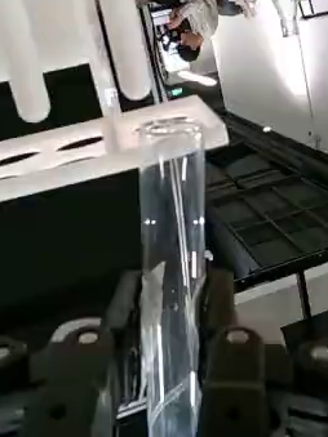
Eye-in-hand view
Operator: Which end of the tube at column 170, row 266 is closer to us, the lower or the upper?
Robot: Upper
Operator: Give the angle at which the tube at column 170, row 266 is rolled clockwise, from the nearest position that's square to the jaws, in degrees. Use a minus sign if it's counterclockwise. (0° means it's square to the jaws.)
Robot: 1
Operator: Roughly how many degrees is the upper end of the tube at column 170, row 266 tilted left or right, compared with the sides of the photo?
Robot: Right by 1 degree
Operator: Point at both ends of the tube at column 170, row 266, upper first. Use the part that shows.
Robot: column 172, row 119 and column 169, row 435
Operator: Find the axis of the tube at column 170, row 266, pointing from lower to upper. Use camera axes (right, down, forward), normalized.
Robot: [0.00, -0.98, -0.21]
